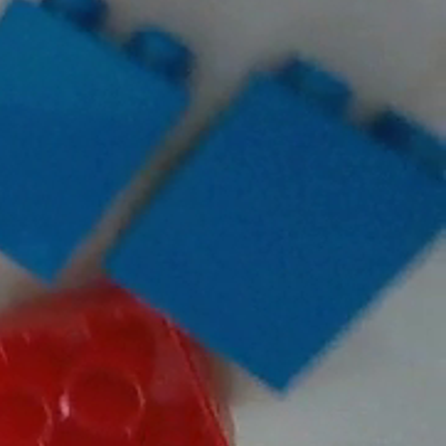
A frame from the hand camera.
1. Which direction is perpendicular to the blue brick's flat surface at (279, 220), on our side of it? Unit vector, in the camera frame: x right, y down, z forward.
(0.01, 0.19, -0.98)
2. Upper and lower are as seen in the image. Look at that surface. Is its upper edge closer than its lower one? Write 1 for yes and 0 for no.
1
